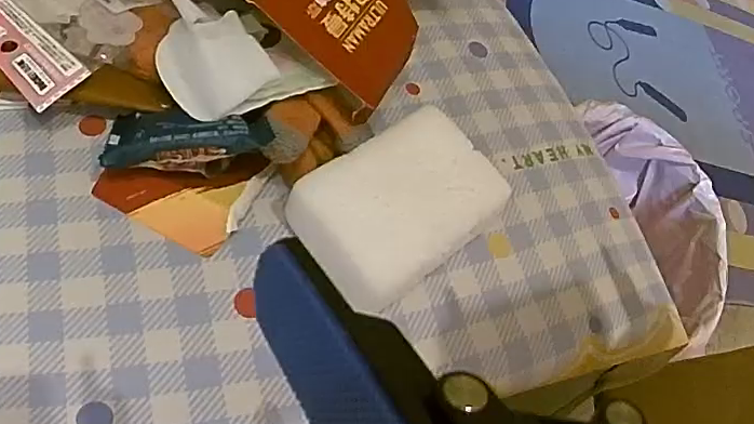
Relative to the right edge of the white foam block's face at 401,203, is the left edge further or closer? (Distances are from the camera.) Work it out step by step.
Normal (right, down, forward): x=0.32, y=-0.52, z=-0.79
Result: Closer
